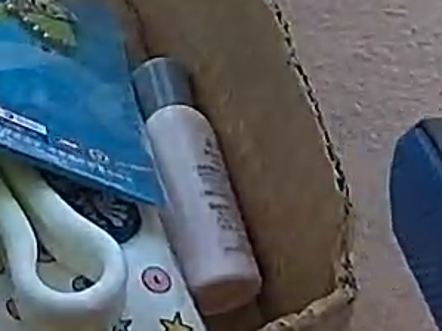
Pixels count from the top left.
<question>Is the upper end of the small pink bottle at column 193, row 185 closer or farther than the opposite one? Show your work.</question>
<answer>Ends: upper column 152, row 59; lower column 234, row 310
Axis, lower to upper (right, down, forward): (-0.27, -0.74, 0.62)
Result: farther</answer>
